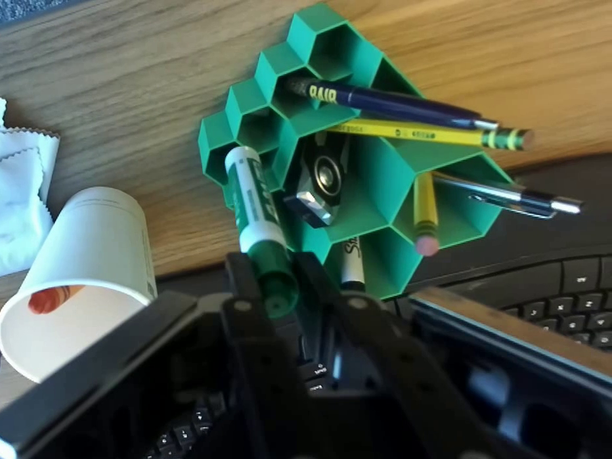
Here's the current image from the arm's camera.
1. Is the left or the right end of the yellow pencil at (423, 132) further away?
The left end.
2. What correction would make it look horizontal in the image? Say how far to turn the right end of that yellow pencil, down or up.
Turn it up by 6°.
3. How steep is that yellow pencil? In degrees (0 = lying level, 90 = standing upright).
60°.
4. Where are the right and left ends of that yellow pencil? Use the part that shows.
(532, 144) and (328, 123)
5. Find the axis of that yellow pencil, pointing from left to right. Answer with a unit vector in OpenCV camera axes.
(0.62, 0.26, -0.74)
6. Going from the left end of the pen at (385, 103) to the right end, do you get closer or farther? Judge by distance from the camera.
Closer.
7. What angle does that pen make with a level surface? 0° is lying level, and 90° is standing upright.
59°.
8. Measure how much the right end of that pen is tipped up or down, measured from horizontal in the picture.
Down by 13°.
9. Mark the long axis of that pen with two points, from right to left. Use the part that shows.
(497, 128) and (285, 81)
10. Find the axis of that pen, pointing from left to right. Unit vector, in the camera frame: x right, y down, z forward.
(0.69, 0.38, -0.61)
